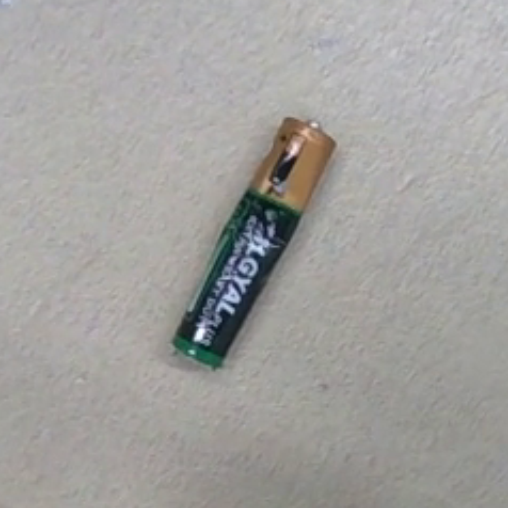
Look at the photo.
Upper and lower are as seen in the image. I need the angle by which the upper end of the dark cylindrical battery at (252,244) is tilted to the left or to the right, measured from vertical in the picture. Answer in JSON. {"direction": "right", "degrees": 28}
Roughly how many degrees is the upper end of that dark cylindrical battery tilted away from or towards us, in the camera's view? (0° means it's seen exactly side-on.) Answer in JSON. {"direction": "away", "degrees": 3}
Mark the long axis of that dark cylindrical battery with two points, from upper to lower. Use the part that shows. (317,124) and (192,358)
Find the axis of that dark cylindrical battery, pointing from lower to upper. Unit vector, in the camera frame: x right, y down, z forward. (0.47, -0.88, 0.05)
